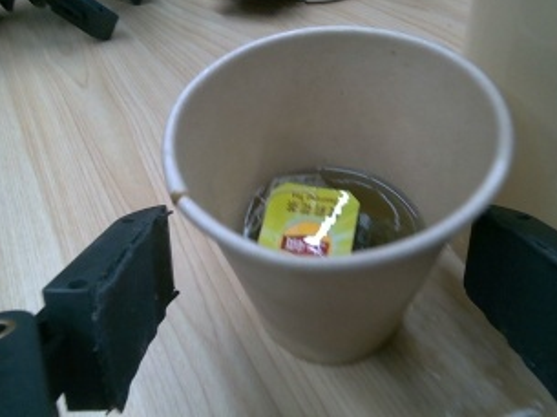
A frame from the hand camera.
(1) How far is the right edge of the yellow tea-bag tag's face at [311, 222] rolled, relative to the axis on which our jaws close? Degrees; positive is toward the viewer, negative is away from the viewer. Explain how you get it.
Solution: Normal (right, down, forward): x=-0.08, y=-0.57, z=-0.82
Line between the fingertips: x=1.00, y=0.01, z=-0.01
Result: 4
